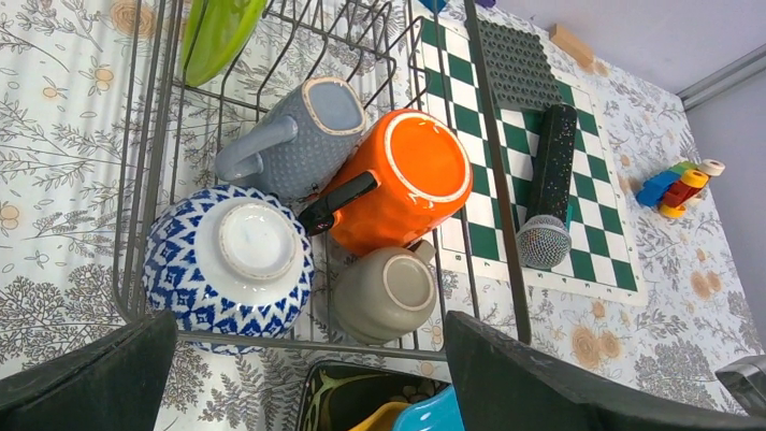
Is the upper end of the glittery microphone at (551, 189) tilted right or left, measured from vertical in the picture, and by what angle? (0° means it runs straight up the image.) right by 9°
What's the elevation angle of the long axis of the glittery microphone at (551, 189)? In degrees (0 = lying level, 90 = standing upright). 3°
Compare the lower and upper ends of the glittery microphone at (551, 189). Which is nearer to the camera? lower
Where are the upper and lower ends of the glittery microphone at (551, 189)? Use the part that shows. (564, 104) and (538, 268)
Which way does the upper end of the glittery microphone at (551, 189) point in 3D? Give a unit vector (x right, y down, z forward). (0.29, -0.70, 0.66)
